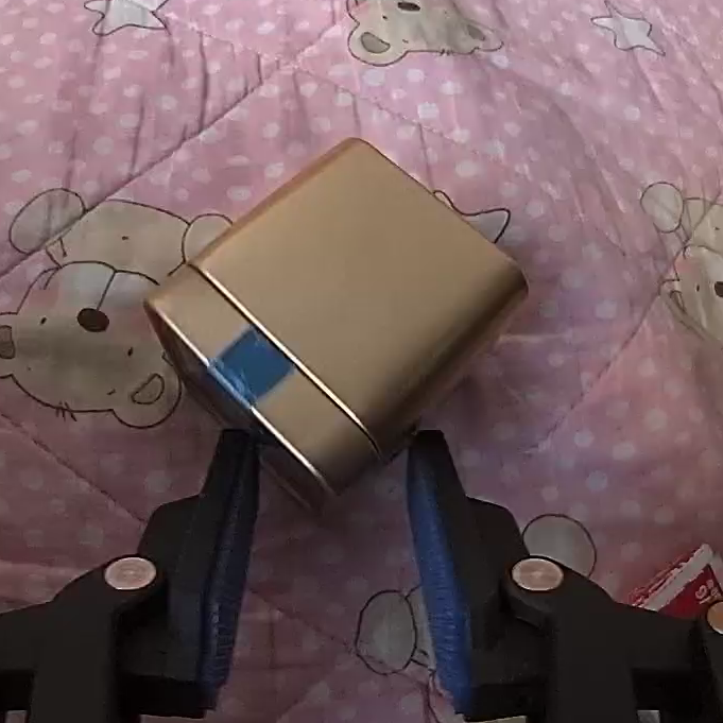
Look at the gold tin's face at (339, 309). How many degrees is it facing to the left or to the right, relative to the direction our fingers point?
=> to the right by 3°
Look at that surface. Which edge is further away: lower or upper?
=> the upper edge
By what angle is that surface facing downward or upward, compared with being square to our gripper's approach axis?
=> upward by 42°
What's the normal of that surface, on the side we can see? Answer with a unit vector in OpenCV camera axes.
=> (0.10, -0.33, -0.94)
